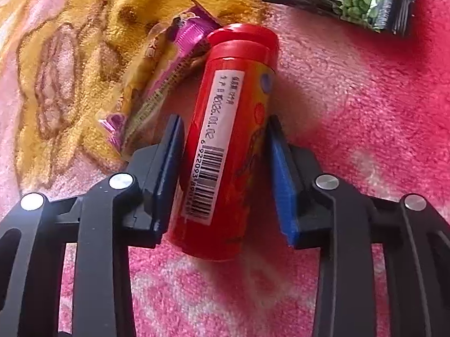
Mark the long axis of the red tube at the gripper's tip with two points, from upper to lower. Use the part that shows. (244, 22) and (205, 260)
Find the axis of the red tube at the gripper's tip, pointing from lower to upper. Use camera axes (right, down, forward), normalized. [0.16, -0.99, 0.06]
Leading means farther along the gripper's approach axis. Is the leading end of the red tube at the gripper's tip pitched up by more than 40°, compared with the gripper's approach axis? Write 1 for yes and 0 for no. 1
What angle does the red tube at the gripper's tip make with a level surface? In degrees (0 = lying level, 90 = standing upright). 1°
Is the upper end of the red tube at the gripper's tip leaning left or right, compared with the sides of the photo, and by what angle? right by 9°
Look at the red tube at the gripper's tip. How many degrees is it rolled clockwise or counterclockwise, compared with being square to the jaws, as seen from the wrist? clockwise by 12°
